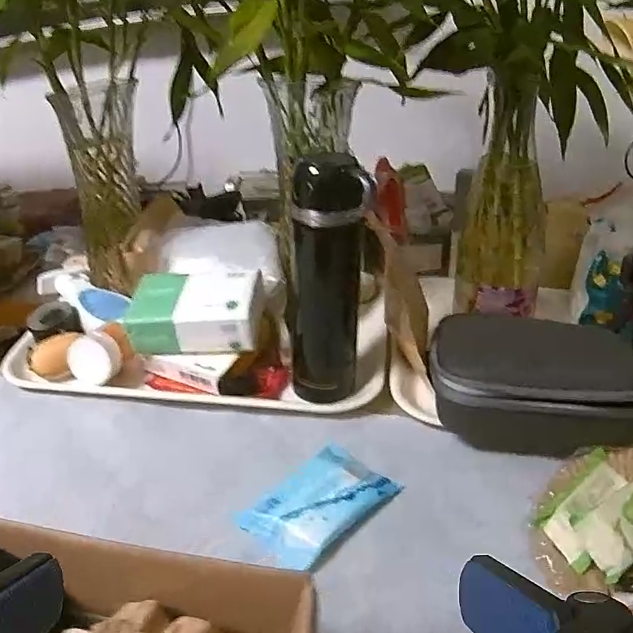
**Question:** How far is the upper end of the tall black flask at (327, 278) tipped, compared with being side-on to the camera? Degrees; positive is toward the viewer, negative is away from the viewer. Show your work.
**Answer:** Ends: upper (331, 153); lower (321, 403)
Axis, lower to upper (right, down, forward): [0.03, -0.87, -0.50]
Result: 28

